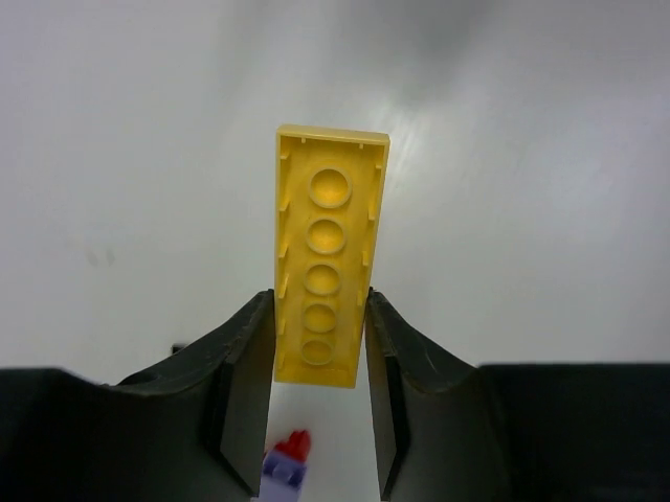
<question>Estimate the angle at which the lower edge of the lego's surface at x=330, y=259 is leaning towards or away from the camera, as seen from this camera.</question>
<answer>Away by 24°.</answer>
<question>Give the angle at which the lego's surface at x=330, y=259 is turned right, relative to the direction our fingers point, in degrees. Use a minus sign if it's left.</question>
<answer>0</answer>
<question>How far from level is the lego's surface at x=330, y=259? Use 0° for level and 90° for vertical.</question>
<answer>20°.</answer>
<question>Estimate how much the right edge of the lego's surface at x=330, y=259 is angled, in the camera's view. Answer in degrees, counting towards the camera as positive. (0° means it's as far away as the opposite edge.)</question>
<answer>1</answer>
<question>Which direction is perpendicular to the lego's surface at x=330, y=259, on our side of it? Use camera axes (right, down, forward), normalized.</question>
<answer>[0.00, 0.38, -0.92]</answer>
